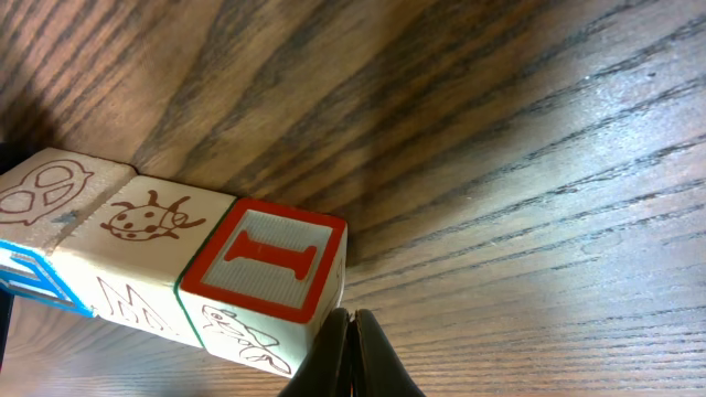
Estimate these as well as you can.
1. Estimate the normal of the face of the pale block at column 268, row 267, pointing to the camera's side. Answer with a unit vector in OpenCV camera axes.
x=0.09, y=-0.70, z=-0.71
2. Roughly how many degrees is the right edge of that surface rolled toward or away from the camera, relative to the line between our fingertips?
5° away
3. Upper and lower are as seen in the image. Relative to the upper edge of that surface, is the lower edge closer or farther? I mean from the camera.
closer
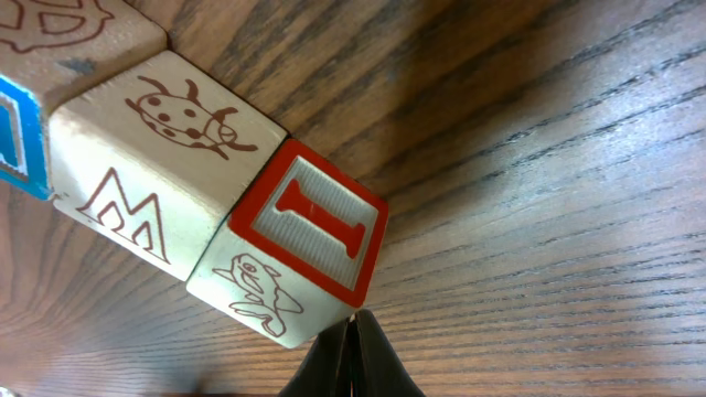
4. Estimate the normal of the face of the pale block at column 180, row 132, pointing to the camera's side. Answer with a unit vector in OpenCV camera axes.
x=0.53, y=-0.44, z=-0.73
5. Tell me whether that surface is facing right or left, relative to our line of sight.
right
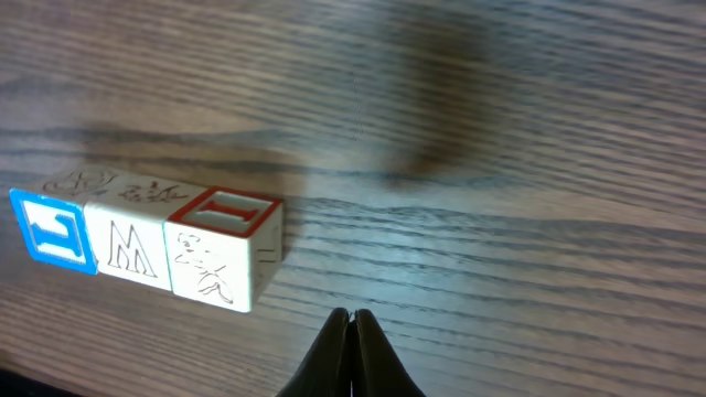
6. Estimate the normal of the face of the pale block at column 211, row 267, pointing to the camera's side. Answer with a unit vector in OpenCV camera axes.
x=-0.19, y=0.39, z=-0.90
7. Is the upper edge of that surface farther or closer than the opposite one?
closer
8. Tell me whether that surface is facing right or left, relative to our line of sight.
left
